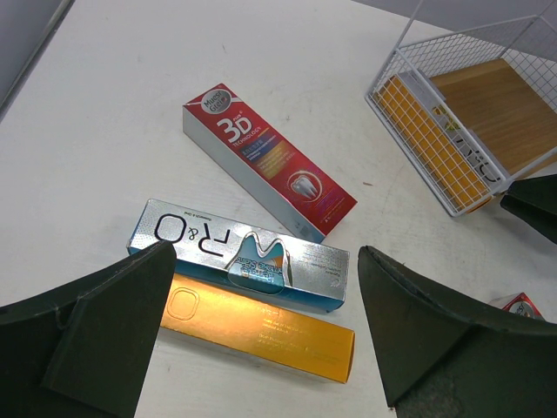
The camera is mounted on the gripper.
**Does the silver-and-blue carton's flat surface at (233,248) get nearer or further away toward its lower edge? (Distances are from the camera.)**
Nearer.

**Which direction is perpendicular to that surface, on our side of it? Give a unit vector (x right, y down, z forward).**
[0.21, -0.40, -0.89]

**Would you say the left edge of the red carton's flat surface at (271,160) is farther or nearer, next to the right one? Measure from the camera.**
Nearer.

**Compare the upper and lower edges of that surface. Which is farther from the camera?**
The upper edge.

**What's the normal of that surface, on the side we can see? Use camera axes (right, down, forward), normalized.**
[0.22, -0.44, -0.87]

